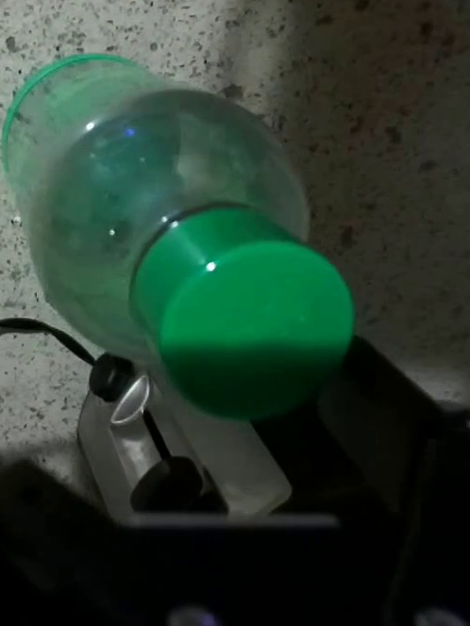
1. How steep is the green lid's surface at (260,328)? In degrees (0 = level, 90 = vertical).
5 degrees.
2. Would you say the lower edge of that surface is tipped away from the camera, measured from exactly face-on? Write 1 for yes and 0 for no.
1
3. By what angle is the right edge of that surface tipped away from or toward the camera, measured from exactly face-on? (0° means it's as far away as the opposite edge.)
21 degrees away.
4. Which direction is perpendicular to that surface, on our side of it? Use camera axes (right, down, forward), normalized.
(0.30, 0.41, -0.86)
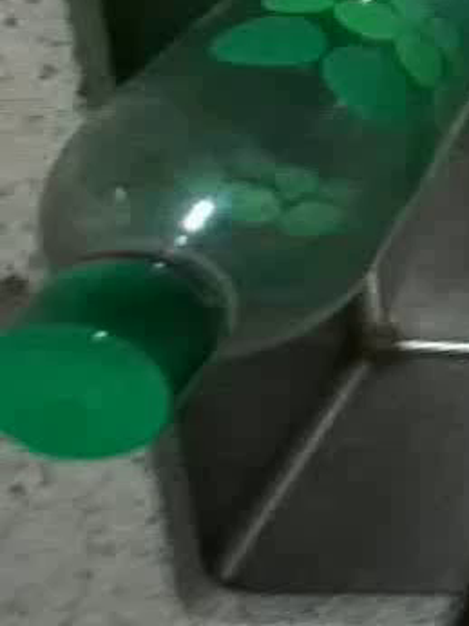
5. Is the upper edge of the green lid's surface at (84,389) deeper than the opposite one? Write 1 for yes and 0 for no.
0
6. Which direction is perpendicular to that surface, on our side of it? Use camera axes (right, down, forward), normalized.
(-0.35, 0.56, -0.75)
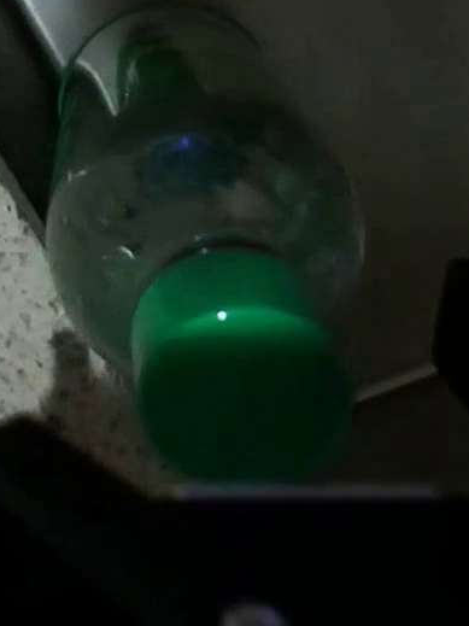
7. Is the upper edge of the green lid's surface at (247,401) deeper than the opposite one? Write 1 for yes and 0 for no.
0
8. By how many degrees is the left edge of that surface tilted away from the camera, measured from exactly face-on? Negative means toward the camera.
-7
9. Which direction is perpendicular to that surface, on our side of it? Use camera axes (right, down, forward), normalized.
(0.09, 0.45, -0.89)
